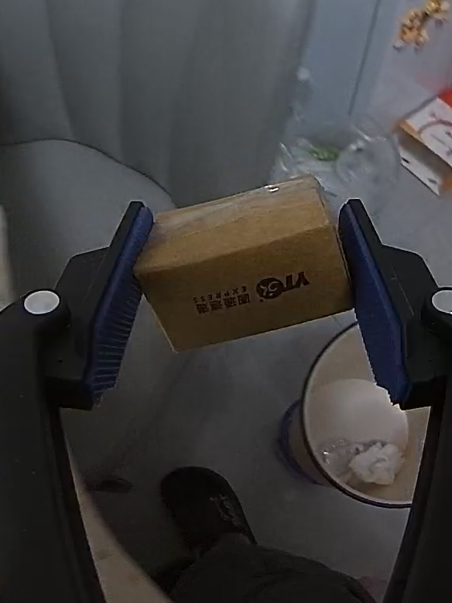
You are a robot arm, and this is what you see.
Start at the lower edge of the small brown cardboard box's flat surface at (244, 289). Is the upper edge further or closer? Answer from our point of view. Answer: closer
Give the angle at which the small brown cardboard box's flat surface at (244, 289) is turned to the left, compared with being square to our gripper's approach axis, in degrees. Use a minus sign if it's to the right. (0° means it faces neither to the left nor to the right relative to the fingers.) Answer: 1
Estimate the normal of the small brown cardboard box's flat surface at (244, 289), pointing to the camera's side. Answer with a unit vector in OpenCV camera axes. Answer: [-0.03, 0.62, -0.78]
